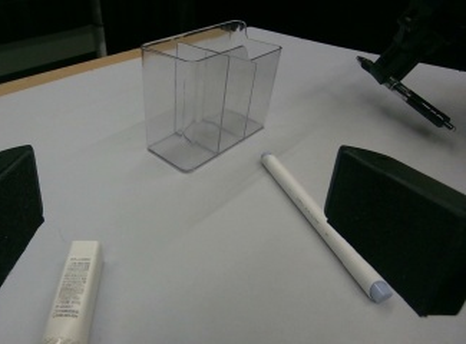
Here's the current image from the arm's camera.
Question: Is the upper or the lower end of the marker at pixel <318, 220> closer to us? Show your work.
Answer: Ends: upper <264, 154>; lower <384, 300>
Axis, lower to upper (right, down, forward): [-0.38, -0.61, 0.70]
Result: Lower.

